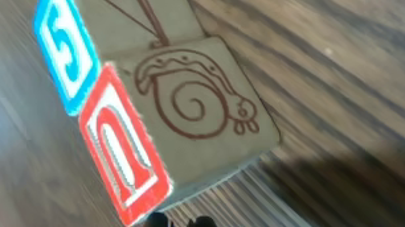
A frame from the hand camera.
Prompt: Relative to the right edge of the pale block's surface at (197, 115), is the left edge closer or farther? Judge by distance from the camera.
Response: closer

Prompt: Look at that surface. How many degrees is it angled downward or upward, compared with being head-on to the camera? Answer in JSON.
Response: {"direction": "up", "degrees": 28}

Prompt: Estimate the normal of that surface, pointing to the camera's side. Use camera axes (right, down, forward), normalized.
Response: [0.41, -0.43, -0.80]

